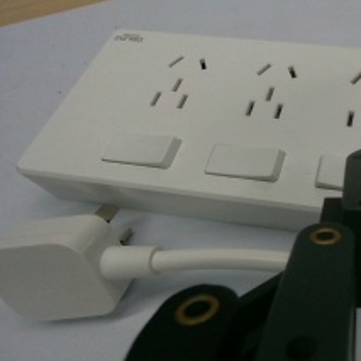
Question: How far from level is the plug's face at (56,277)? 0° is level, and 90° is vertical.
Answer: 62 degrees

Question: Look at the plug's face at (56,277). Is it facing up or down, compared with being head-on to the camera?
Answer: down

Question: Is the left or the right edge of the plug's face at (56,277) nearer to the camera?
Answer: right

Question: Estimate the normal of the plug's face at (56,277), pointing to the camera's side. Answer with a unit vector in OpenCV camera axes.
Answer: x=-0.33, y=0.55, z=-0.77

